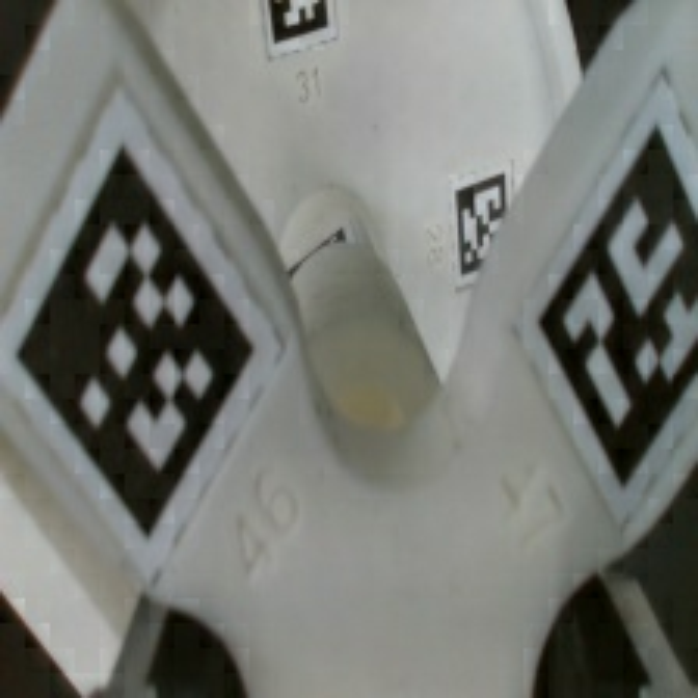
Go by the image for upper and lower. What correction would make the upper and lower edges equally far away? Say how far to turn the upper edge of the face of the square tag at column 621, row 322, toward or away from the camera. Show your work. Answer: Normal (right, down, forward): [0.05, 0.36, -0.93]
Result: turn it away from the camera by 22°
